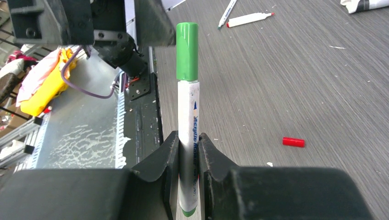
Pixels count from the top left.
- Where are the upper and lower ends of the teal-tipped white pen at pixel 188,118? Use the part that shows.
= 188,22 and 188,216
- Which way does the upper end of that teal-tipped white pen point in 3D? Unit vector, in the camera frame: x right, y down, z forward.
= (0.01, -0.98, -0.21)
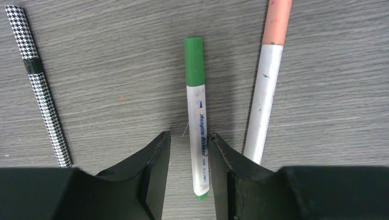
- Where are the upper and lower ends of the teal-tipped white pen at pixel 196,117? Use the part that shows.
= 192,37 and 201,200
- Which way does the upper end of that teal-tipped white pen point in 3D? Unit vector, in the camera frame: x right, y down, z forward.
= (-0.06, -0.95, -0.32)
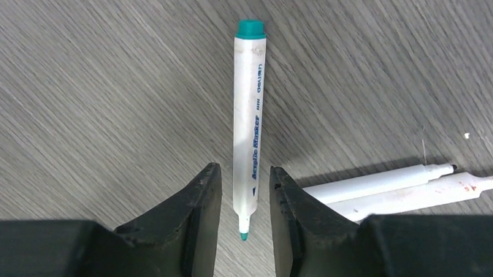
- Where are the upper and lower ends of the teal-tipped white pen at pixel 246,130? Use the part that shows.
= 249,19 and 243,240
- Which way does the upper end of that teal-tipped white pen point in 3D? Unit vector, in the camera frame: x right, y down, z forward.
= (0.03, -0.91, -0.41)
